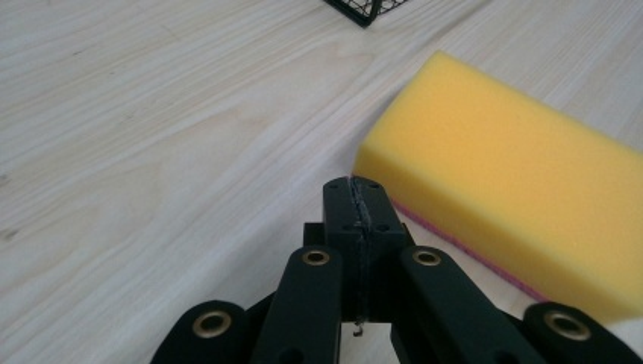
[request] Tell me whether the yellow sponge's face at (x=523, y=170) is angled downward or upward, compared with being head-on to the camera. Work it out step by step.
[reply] Normal (right, down, forward): x=0.07, y=-0.47, z=-0.88
Result: up
